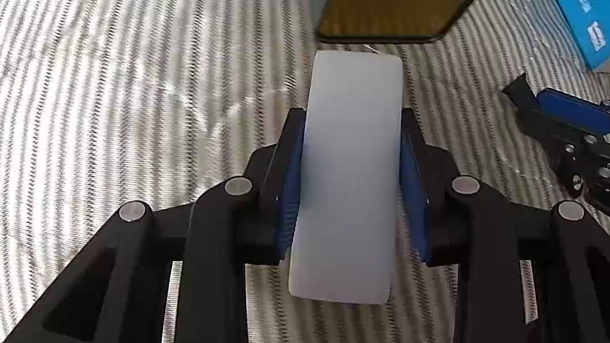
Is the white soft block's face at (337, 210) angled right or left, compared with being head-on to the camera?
right
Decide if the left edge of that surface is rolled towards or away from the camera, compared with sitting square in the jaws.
towards
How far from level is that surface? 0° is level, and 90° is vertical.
12 degrees
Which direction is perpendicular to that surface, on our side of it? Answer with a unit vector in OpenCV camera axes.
(0.10, 0.00, -0.99)
